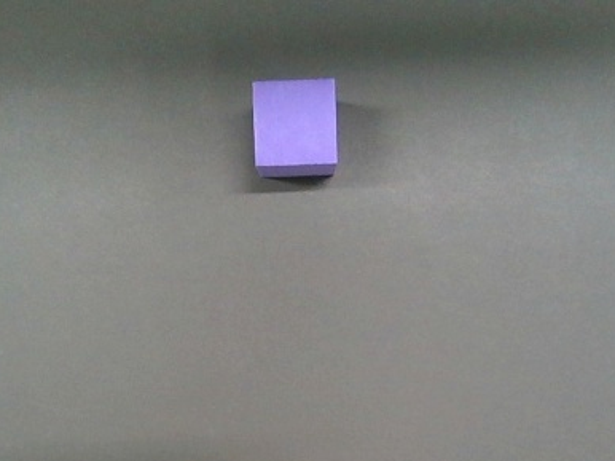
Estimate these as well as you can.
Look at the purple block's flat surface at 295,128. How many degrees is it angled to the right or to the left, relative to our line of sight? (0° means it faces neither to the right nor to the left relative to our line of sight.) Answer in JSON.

{"direction": "left", "degrees": 2}

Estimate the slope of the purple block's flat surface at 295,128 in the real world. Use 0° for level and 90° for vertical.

1 deg

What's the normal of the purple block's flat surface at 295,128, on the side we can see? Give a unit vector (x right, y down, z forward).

(-0.02, -0.05, -1.00)

